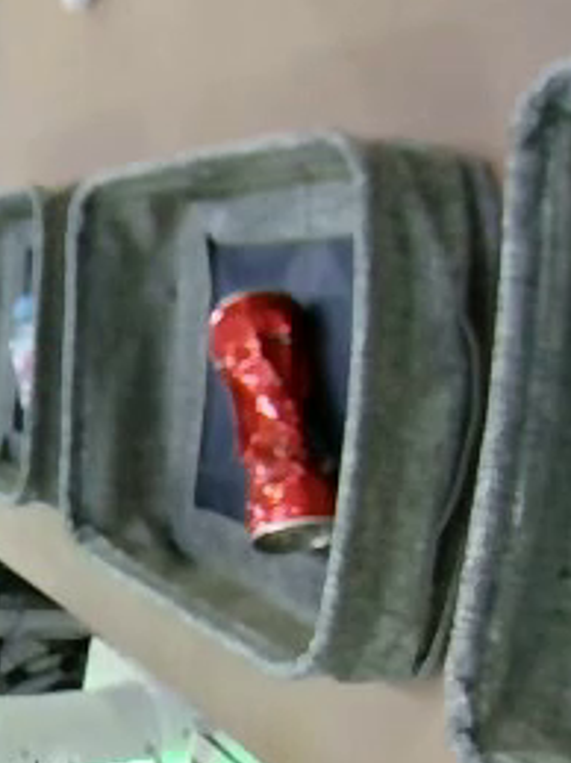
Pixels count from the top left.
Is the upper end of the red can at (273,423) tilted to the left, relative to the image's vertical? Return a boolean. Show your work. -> Ends: upper (244,293); lower (297,553)
Result: True
